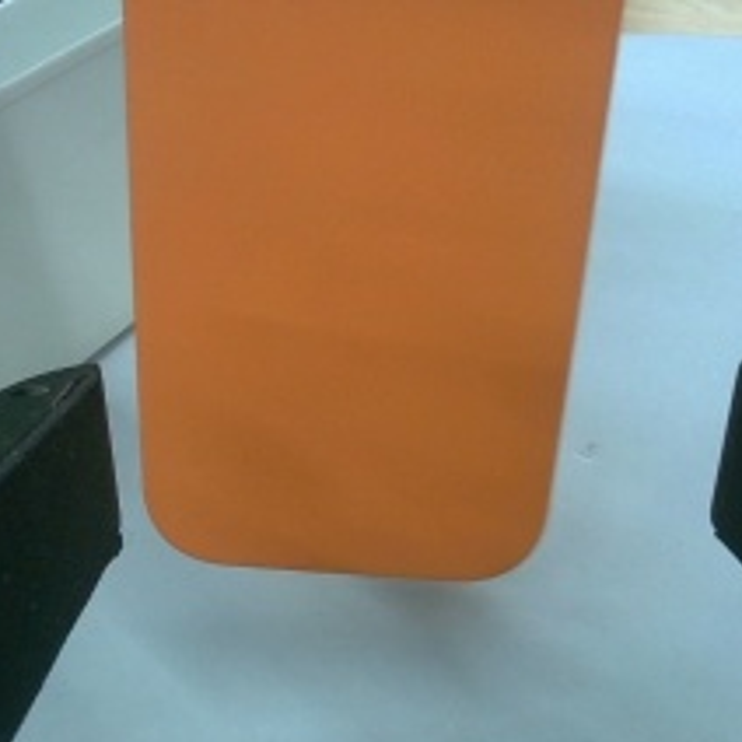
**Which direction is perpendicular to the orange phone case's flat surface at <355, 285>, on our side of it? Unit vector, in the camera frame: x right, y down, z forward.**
(-0.06, 0.28, -0.96)

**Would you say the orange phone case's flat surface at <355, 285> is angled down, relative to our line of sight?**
yes

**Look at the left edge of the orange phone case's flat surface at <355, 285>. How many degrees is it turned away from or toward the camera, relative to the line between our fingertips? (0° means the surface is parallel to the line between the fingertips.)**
away by 4°

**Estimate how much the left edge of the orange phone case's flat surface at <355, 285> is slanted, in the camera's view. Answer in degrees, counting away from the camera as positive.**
5

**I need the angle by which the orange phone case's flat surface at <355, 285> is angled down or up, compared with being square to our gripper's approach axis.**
down by 2°

